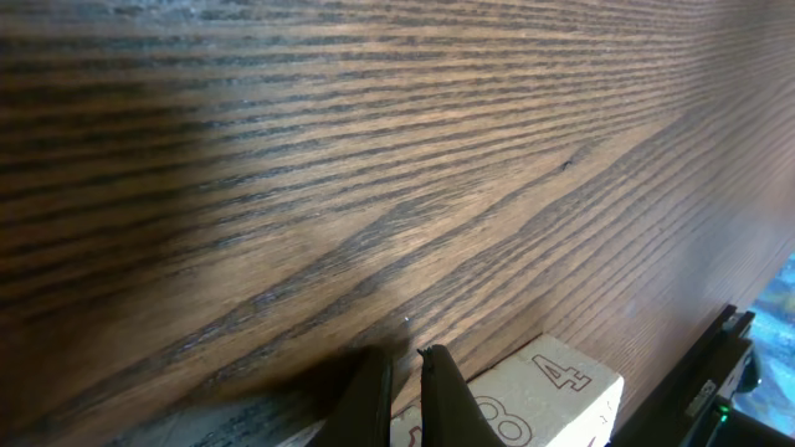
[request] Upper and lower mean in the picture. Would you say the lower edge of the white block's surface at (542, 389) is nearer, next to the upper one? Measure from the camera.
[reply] yes
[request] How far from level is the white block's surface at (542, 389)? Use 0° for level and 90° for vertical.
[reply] 90°
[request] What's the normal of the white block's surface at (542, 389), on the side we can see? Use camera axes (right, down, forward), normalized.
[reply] (0.01, -0.93, -0.36)
